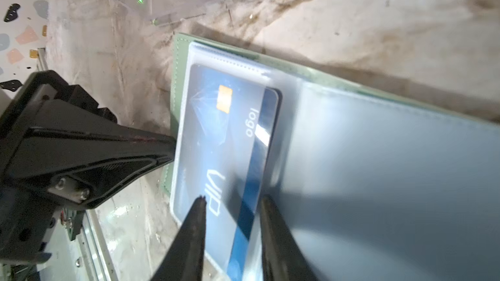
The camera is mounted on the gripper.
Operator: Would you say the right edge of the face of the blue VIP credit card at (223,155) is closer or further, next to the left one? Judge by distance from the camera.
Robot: Closer.
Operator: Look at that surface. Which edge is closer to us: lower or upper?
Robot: The upper edge.
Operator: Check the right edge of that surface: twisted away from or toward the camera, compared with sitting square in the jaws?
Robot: Toward.
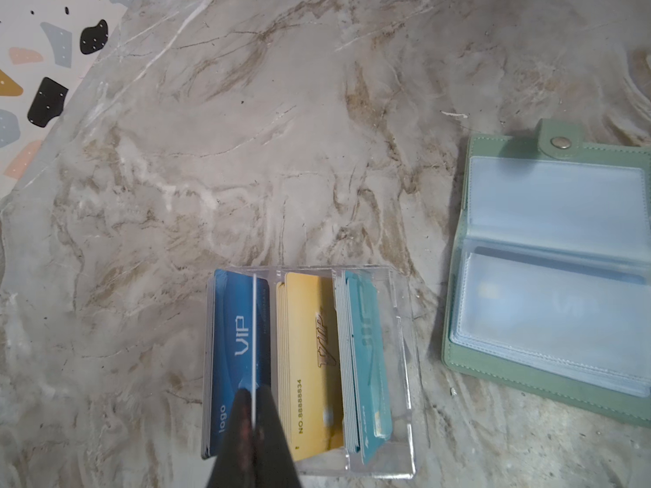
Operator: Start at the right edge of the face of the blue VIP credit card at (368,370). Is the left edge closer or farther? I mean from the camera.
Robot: Closer.
